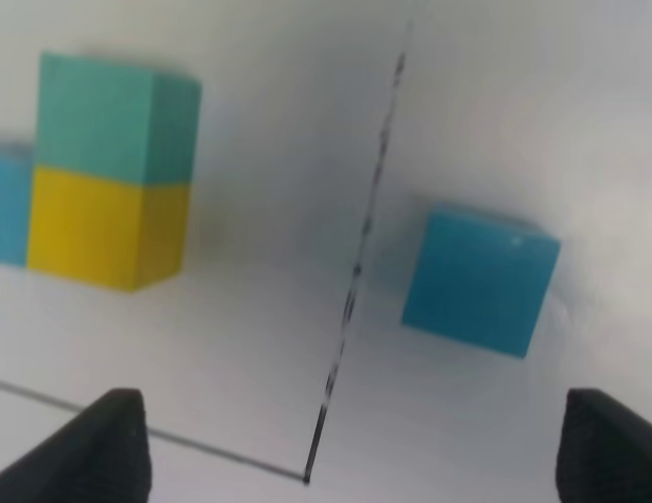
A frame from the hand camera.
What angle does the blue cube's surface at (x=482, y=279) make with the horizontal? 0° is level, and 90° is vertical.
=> 2 degrees
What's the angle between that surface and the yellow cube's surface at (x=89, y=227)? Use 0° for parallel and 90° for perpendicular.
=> 3 degrees
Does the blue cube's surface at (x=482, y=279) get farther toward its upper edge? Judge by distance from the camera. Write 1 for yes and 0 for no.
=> 0
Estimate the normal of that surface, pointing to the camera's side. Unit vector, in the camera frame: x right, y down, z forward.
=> x=-0.20, y=0.25, z=-0.95
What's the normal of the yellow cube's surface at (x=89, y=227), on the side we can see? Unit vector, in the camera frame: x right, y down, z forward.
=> x=-0.16, y=0.21, z=-0.96
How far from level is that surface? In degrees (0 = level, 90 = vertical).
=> 3 degrees
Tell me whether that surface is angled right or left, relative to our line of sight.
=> left
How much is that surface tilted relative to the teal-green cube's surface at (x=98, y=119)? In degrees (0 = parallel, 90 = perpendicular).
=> 1 degree
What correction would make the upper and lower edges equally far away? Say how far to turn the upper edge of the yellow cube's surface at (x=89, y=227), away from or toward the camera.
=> turn it away from the camera by 12 degrees
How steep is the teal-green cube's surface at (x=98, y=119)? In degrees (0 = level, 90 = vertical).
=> 3 degrees
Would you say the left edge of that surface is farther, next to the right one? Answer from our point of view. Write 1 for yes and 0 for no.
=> 1
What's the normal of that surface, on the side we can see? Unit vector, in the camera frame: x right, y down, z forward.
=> x=-0.17, y=0.22, z=-0.96
